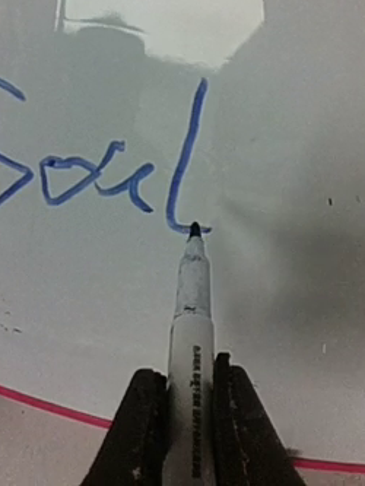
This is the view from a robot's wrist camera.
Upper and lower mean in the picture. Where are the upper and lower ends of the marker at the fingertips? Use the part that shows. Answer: (195, 222) and (187, 485)
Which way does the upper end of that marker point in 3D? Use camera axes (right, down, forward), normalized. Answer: (0.04, -0.52, 0.85)
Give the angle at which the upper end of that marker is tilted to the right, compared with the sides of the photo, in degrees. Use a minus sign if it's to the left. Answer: 2
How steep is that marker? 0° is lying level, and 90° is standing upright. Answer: 30°
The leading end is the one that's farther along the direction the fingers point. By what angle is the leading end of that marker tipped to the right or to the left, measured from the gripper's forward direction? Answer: right by 2°
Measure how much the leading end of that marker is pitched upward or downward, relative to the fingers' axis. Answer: down by 7°
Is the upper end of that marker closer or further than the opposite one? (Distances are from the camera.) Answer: further
